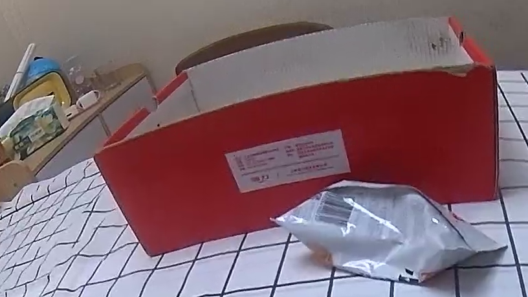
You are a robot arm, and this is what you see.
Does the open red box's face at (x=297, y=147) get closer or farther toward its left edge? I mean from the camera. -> Farther
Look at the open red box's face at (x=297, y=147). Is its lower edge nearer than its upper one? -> Nope
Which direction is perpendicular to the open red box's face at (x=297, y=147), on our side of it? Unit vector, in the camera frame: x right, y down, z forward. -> [-0.17, 0.47, -0.86]
